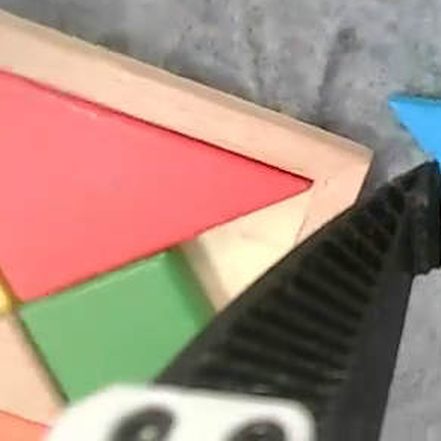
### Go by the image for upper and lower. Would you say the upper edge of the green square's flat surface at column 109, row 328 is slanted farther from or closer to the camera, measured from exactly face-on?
closer

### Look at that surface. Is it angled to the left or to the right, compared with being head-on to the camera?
left

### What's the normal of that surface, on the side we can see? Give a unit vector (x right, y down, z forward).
(-0.23, 0.41, -0.88)

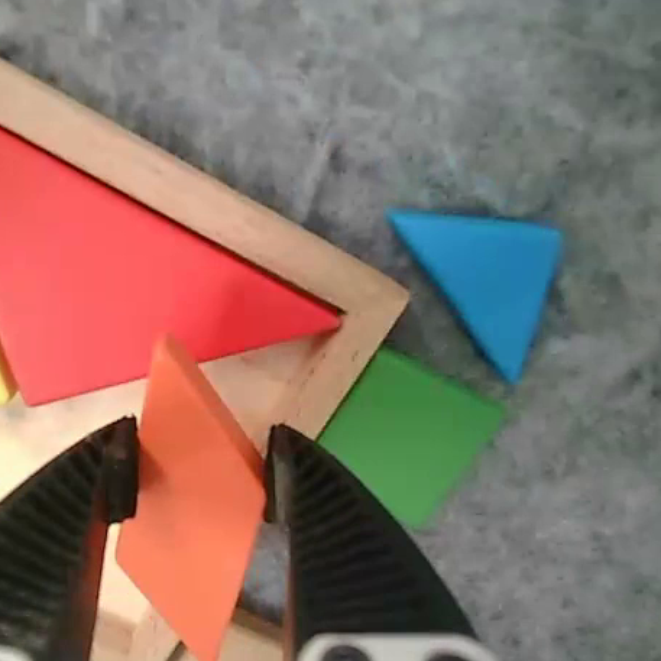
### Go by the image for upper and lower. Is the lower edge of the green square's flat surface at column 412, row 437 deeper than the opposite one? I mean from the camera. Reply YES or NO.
YES

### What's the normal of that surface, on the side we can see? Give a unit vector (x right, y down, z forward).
(0.15, 0.36, -0.92)

